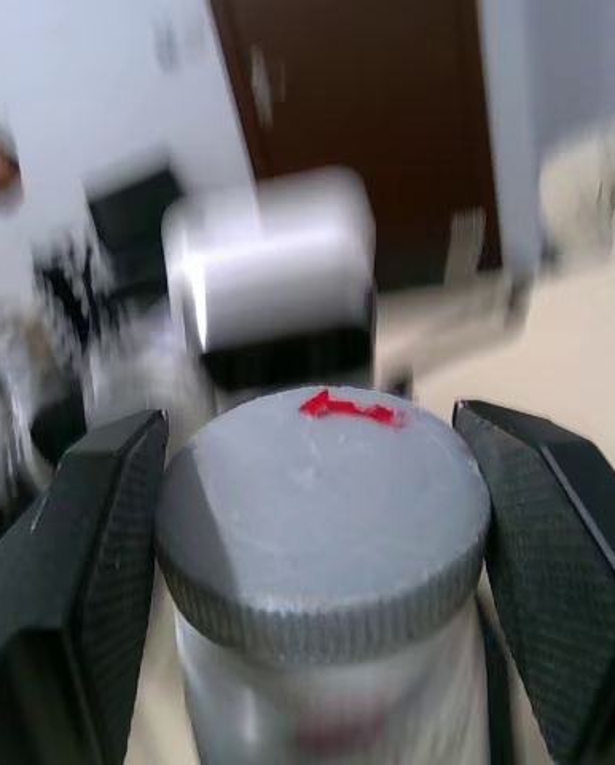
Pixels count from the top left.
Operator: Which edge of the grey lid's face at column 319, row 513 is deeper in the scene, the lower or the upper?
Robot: Upper
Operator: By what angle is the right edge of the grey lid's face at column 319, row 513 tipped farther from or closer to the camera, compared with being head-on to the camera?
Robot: 1 deg closer
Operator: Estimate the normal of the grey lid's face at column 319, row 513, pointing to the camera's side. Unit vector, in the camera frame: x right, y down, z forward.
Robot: [-0.03, -0.81, -0.59]
